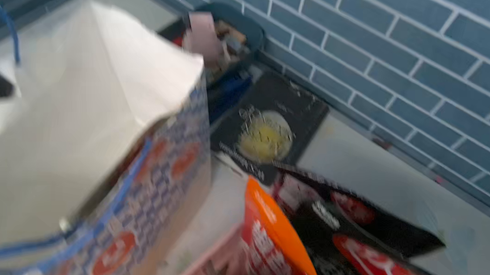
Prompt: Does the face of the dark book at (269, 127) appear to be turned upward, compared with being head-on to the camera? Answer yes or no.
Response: Yes

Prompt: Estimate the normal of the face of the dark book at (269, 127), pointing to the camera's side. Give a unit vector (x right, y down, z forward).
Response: [0.11, -0.53, -0.84]

